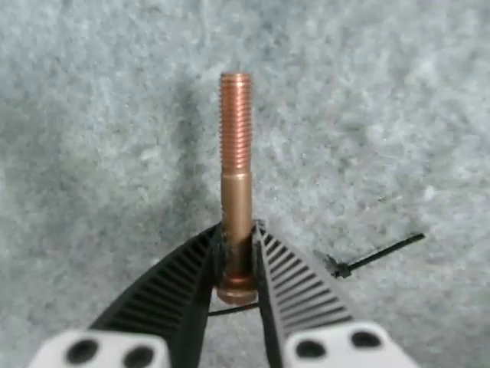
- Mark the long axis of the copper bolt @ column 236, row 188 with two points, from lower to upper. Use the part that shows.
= column 237, row 304 and column 235, row 73
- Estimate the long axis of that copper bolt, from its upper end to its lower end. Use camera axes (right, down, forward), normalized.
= [0.00, 0.94, 0.35]
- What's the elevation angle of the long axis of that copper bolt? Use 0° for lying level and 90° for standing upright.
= 1 deg.
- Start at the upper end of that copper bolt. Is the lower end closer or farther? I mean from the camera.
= Farther.
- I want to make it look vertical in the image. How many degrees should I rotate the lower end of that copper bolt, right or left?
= 0 deg.
